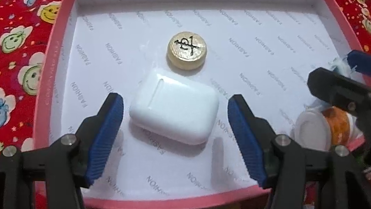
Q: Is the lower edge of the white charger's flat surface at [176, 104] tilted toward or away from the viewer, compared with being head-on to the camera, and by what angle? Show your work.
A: Normal (right, down, forward): [0.17, -0.28, -0.95]
Result: Toward the viewer by 16°.
